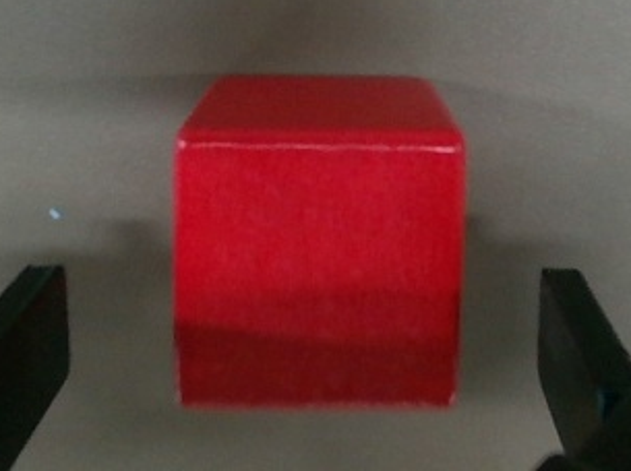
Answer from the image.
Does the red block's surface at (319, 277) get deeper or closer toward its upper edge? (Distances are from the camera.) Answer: closer
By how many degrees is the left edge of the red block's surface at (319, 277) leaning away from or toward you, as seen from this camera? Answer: toward by 1°
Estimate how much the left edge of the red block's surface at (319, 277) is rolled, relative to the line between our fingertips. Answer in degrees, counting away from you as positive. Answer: -3
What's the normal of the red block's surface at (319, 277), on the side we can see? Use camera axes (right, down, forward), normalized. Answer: x=0.01, y=0.36, z=-0.93
